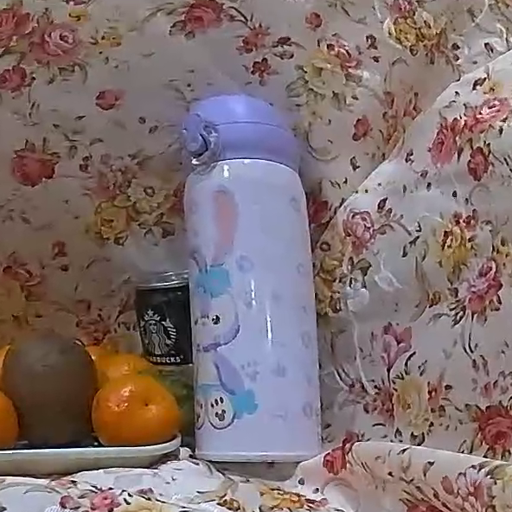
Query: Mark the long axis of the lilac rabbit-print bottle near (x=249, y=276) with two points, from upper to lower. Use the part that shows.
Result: (x=236, y=95) and (x=253, y=461)
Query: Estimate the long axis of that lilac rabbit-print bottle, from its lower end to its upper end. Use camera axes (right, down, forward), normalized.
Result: x=-0.03, y=-0.96, z=0.27
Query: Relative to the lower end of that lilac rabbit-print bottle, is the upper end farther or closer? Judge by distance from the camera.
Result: farther
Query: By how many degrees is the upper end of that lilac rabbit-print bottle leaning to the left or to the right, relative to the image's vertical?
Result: 3° to the left
